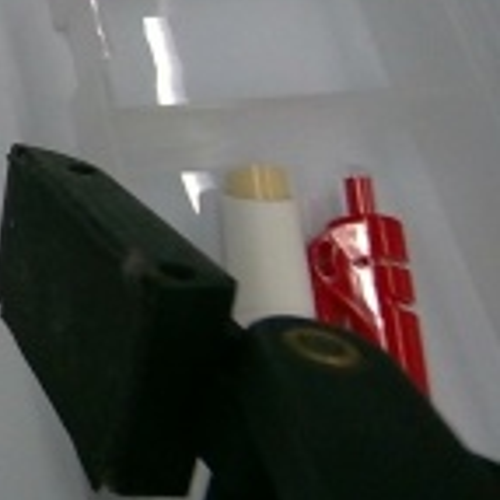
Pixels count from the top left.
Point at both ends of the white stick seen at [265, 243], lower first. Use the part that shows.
[282, 322] and [248, 167]
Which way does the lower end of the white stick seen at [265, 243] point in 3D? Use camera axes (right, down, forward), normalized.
x=0.15, y=0.99, z=-0.06
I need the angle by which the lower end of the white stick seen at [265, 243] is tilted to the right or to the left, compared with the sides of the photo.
12° to the right.
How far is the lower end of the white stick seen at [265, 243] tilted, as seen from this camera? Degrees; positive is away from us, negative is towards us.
-4
